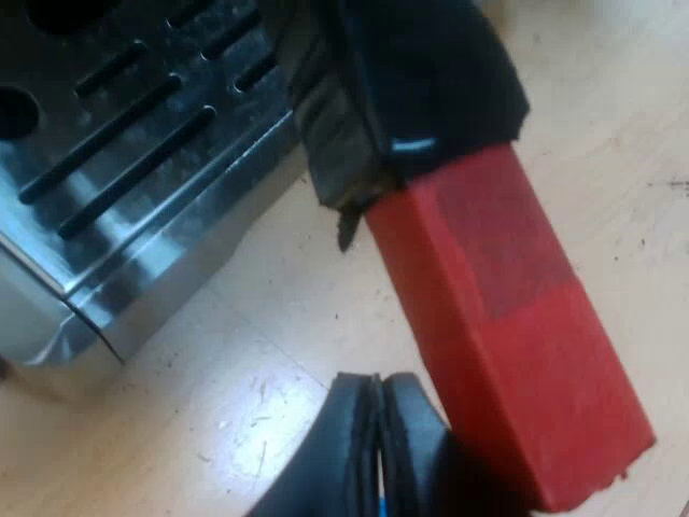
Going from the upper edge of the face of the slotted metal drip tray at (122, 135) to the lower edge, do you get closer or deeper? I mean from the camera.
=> closer
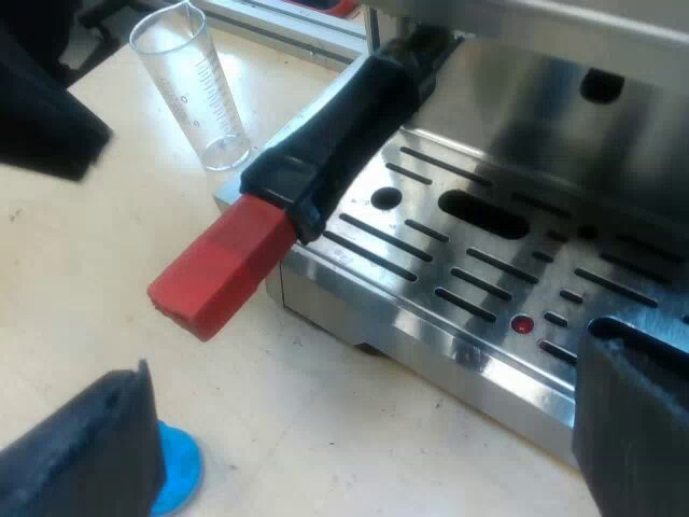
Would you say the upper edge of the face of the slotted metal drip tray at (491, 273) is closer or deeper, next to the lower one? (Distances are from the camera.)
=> deeper
